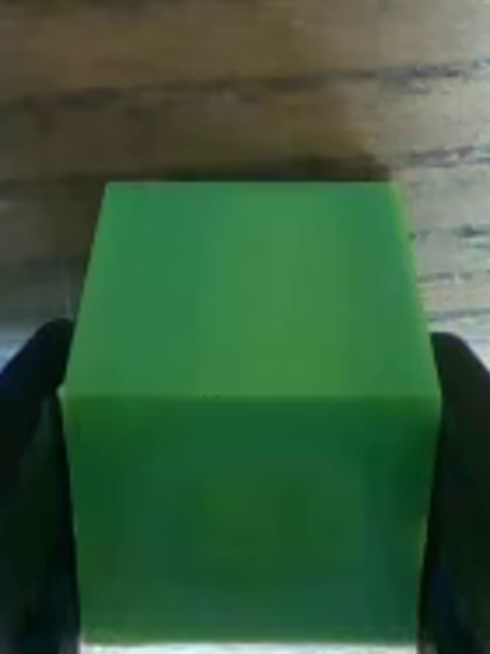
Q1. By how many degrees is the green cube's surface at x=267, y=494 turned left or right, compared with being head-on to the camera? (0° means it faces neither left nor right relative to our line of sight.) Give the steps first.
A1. Normal (right, down, forward): x=0.03, y=0.51, z=-0.86
Result: 4° right

